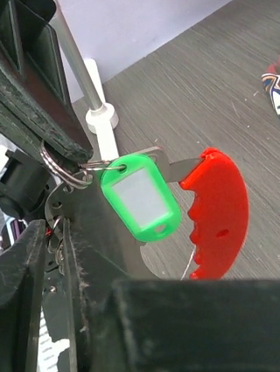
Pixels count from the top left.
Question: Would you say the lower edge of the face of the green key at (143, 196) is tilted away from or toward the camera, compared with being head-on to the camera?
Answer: Away from the camera.

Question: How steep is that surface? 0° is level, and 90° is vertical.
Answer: 55 degrees.

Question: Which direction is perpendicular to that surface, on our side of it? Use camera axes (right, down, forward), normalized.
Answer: [0.21, 0.22, -0.95]

